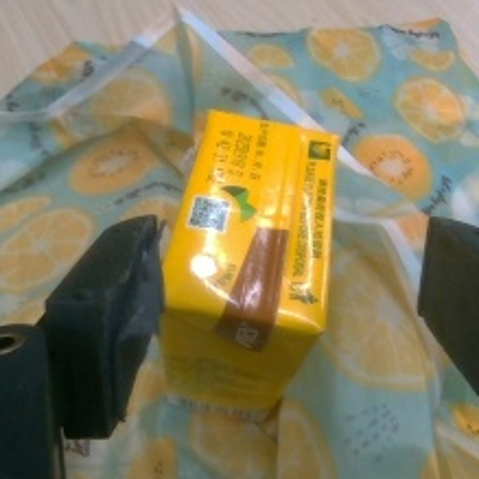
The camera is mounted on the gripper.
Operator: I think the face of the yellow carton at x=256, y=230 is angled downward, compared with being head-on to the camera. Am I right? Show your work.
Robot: Normal (right, down, forward): (0.07, -0.46, -0.88)
Result: No
